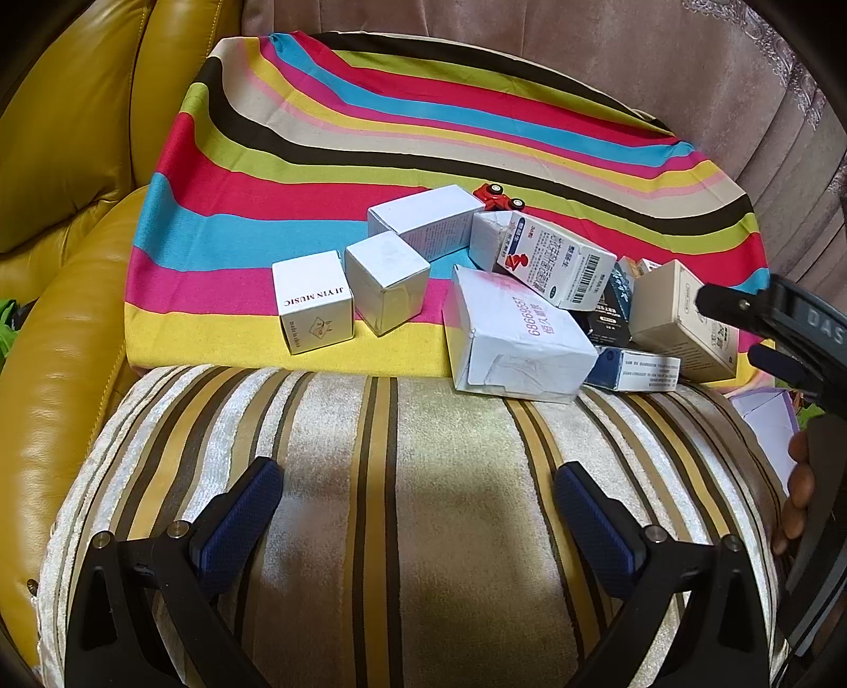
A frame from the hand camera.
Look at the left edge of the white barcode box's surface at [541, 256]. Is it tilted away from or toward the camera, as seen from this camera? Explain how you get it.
Normal (right, down, forward): [-0.87, 0.08, -0.48]
Result: away
